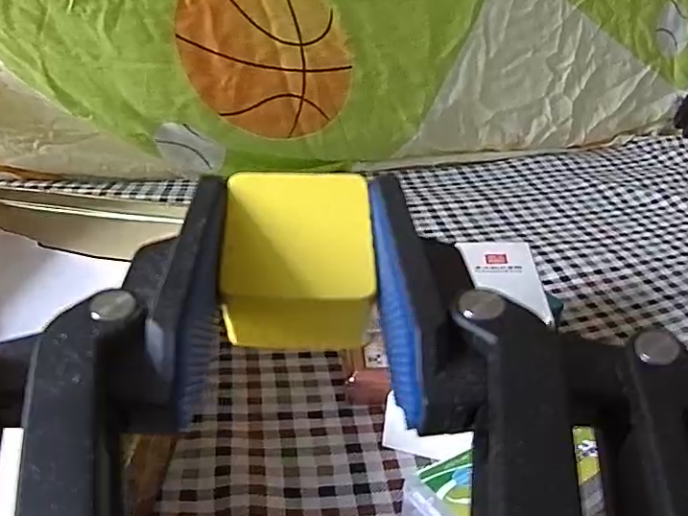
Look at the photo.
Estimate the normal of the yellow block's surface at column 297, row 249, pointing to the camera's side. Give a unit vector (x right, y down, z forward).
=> x=0.00, y=-0.46, z=-0.89
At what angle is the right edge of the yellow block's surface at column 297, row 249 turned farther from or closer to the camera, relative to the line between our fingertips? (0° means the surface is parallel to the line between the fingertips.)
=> closer by 4 degrees
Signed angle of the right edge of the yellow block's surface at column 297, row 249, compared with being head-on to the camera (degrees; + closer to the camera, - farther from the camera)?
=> 4
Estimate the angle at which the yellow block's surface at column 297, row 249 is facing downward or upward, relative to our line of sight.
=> up by 28 degrees
